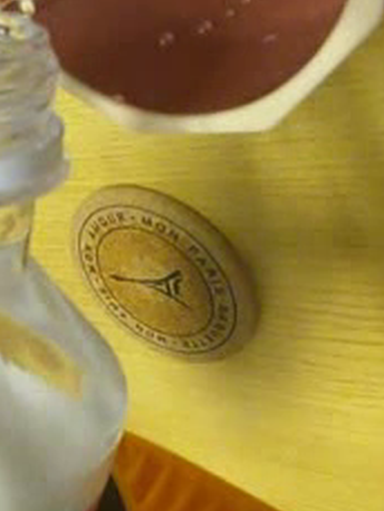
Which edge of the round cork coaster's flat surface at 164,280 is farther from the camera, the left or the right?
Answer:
Left
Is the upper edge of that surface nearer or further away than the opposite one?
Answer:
Nearer
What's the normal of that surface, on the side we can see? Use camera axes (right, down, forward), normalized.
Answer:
(-0.56, 0.54, -0.63)
